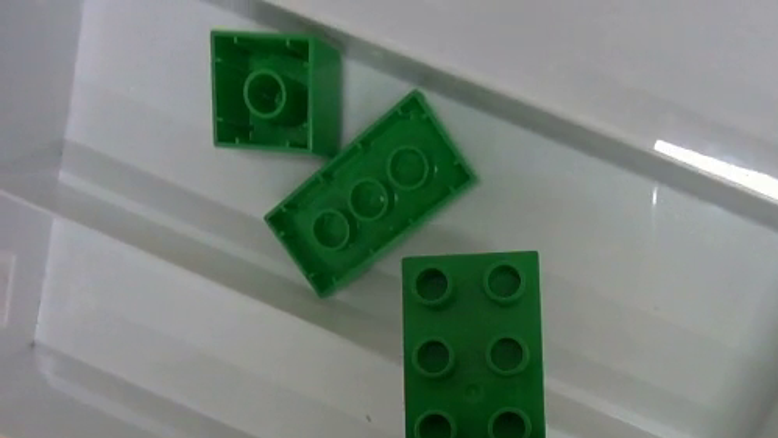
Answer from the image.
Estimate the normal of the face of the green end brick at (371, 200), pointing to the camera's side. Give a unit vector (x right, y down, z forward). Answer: (-0.31, 0.07, -0.95)
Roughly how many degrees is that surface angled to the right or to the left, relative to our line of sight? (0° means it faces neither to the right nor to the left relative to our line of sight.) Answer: 19° to the left
